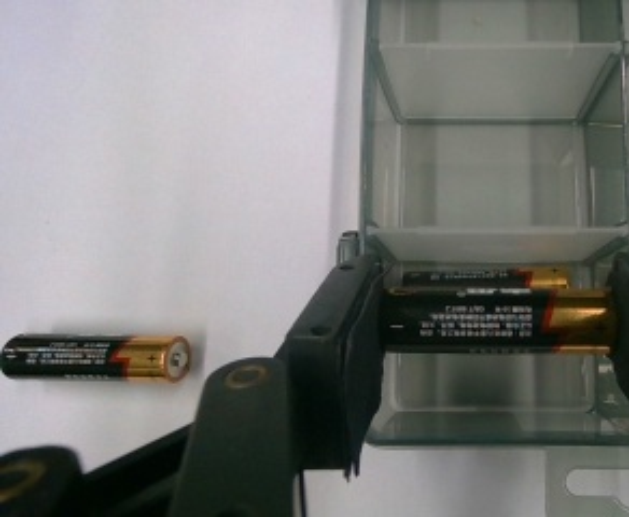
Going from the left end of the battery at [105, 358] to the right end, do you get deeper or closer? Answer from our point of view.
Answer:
Closer
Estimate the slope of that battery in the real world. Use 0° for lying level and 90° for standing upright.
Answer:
2°
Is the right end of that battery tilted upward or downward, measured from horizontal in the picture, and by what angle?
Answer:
1° down
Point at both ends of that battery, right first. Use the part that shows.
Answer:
[189, 360] and [0, 355]
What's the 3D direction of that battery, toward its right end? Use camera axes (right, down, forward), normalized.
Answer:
x=0.96, y=0.03, z=-0.27
